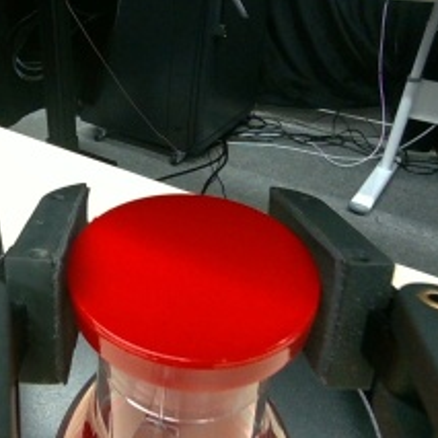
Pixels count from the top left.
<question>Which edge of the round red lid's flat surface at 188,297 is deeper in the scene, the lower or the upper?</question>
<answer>The upper edge.</answer>
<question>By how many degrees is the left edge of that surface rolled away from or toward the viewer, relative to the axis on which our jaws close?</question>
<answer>0 degrees.</answer>
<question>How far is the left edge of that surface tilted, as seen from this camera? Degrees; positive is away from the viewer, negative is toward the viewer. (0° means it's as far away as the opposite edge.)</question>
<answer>-6</answer>
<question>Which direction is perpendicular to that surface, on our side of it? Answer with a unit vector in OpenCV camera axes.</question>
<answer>(0.11, -0.82, -0.56)</answer>
